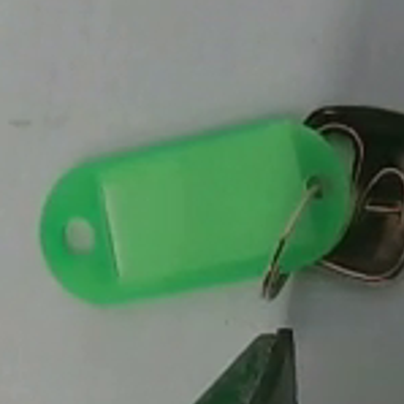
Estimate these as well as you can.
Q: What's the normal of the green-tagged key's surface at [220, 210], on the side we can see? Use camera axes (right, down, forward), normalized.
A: [-0.32, 0.08, -0.95]
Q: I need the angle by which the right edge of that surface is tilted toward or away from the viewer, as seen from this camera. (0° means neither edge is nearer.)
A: 17 degrees toward.
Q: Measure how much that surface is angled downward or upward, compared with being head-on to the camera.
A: 5 degrees down.
